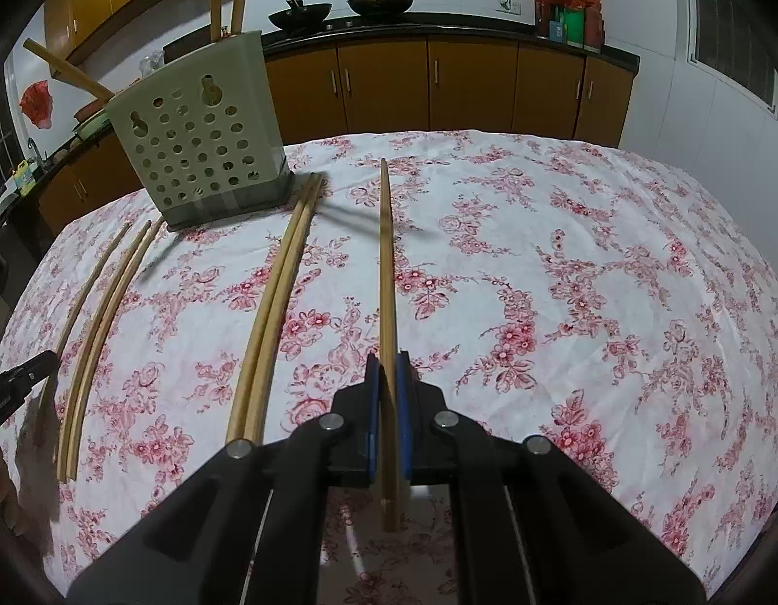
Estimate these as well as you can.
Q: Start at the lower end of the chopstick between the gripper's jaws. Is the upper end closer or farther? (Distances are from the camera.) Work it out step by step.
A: Ends: upper 385,158; lower 390,531
Axis, lower to upper (right, down, forward): [-0.01, -0.79, 0.61]
Result: farther
